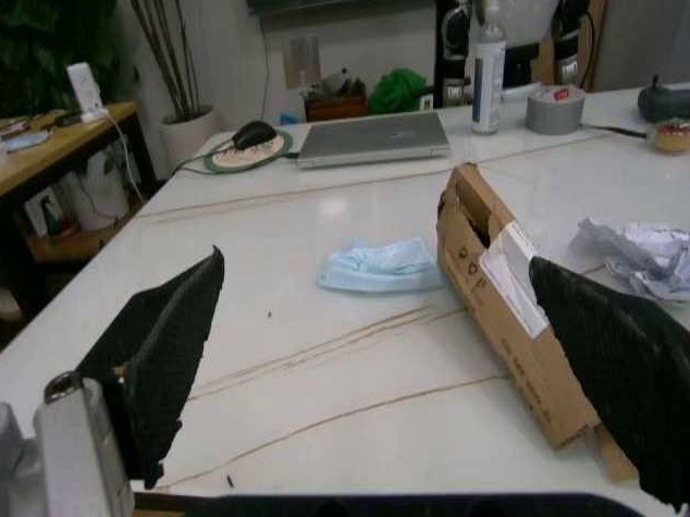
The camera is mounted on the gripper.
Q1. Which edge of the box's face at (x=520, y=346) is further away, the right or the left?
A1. The left edge

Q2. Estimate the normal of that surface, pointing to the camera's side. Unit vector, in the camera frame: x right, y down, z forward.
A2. [-0.62, -0.28, -0.74]

